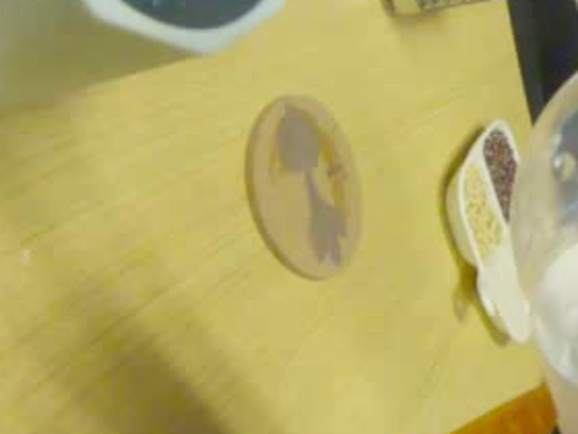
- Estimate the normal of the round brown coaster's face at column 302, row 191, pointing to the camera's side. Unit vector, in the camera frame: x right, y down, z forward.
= x=0.76, y=-0.15, z=-0.63
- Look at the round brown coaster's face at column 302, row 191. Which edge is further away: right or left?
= The right edge.
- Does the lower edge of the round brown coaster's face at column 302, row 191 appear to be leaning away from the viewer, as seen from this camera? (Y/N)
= N
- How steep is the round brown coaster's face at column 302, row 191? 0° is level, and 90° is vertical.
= 1°.
